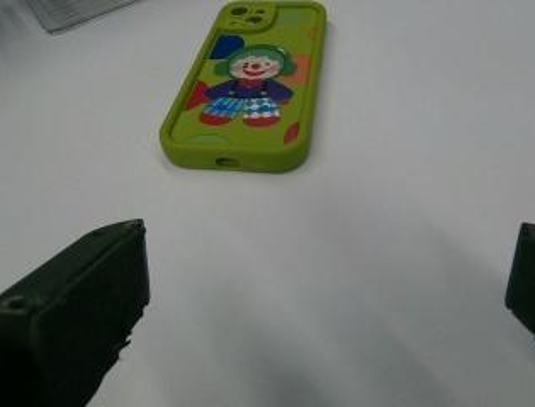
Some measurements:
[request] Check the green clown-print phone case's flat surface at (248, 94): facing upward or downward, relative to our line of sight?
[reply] Up
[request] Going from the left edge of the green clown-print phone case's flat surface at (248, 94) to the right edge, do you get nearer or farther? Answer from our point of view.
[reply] Nearer
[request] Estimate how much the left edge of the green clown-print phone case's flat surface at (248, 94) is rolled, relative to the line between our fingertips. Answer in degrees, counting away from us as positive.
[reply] 4
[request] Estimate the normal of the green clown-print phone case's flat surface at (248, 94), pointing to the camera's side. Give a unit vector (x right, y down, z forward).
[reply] [-0.11, -0.60, -0.79]
